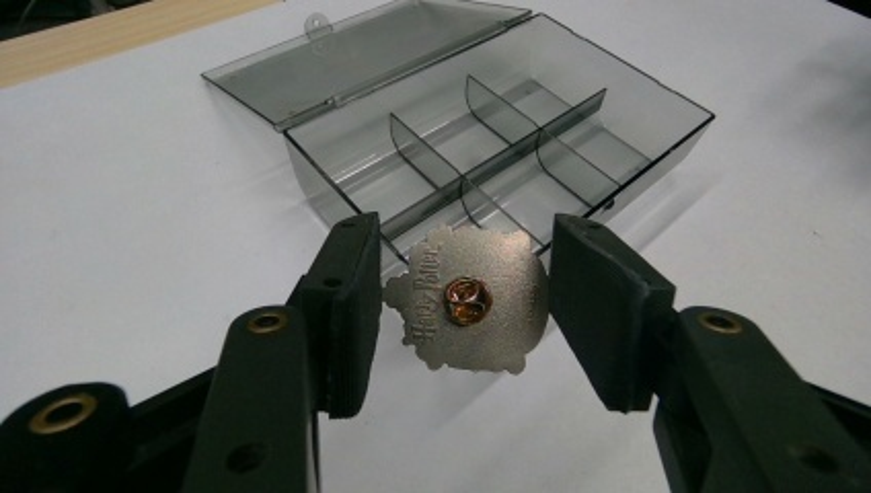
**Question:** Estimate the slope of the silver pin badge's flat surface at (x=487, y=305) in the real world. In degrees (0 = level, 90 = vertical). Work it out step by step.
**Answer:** Normal (right, down, forward): [-0.05, -0.04, -1.00]
Up: [0.05, -0.56, -0.83]
Result: 32°

